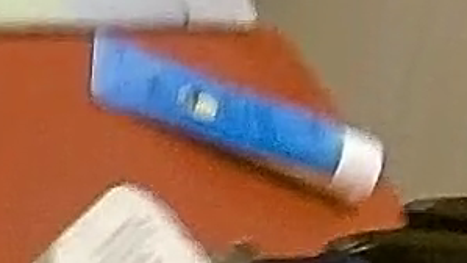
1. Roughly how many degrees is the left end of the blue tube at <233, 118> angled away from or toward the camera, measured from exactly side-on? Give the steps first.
Ends: left <87, 60>; right <378, 178>
Axis, right to left (right, down, forward): (-0.92, -0.35, -0.17)
Result: Toward by 10°
